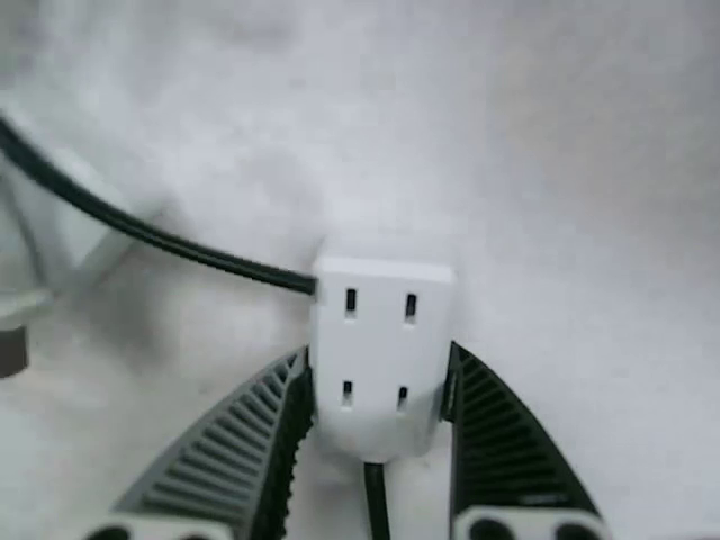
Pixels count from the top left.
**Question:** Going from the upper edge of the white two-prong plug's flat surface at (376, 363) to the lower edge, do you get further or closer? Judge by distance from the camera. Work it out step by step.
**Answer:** Normal (right, down, forward): (-0.07, 0.37, -0.92)
Result: Further.

